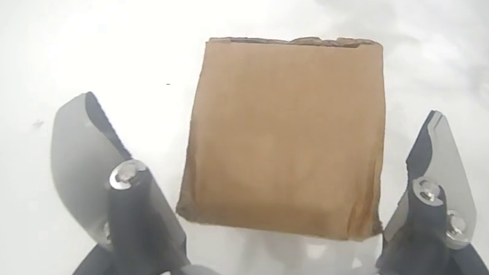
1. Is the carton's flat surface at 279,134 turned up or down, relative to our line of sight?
up
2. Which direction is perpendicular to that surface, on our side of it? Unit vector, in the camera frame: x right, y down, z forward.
(-0.22, -0.24, -0.95)
